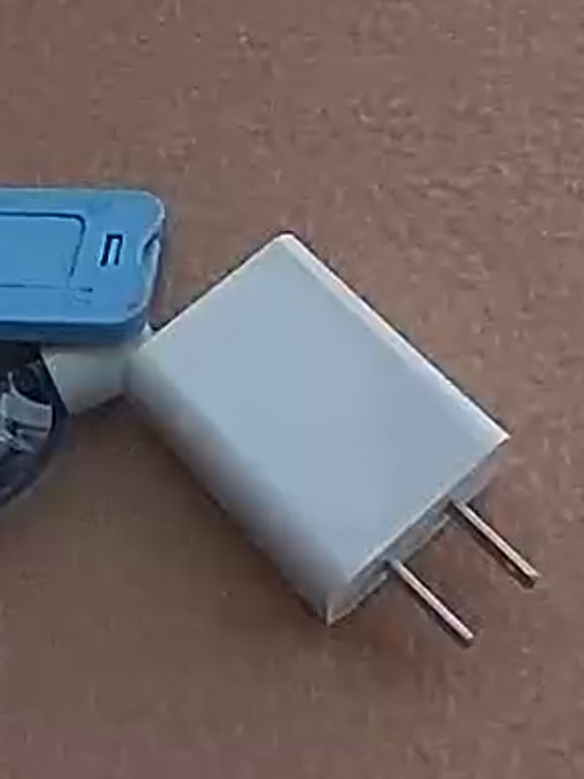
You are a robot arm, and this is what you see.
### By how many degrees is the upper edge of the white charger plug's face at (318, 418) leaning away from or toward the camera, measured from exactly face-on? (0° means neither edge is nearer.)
19° away from the camera.

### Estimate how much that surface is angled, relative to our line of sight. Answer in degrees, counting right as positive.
-3

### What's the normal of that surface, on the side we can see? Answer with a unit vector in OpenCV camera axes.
x=-0.07, y=-0.35, z=-0.93

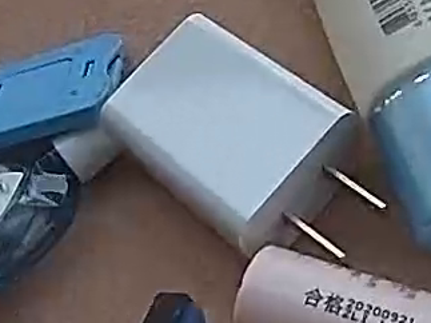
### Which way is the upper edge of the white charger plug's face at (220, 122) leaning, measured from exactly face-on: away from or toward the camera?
Away from the camera.

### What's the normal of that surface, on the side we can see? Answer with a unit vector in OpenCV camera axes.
x=-0.33, y=-0.42, z=-0.85

